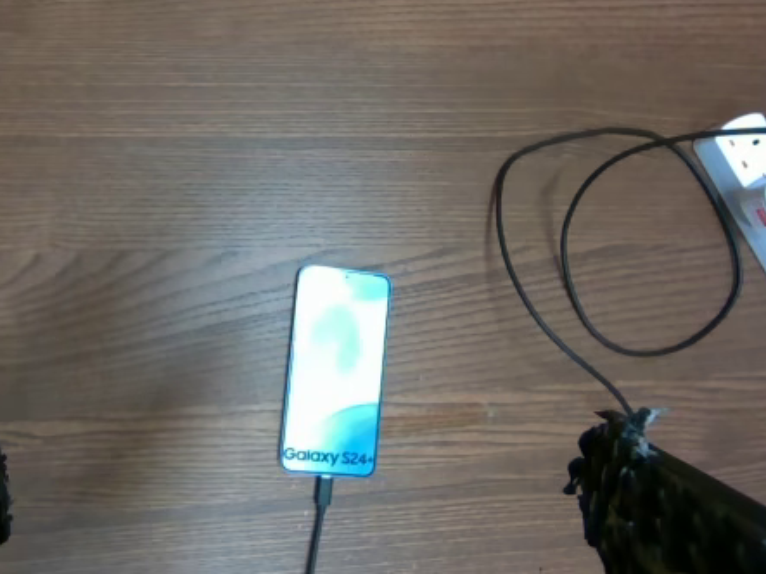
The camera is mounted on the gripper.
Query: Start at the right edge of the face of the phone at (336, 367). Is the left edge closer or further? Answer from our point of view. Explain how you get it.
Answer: Normal (right, down, forward): x=0.32, y=-0.06, z=-0.94
Result: Closer.
